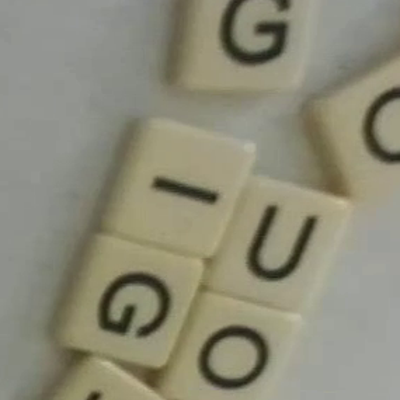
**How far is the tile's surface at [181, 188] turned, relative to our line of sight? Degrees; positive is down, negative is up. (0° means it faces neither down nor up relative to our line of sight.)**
7

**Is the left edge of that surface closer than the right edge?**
yes

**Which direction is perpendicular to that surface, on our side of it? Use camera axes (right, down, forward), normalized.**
(0.49, 0.11, -0.87)

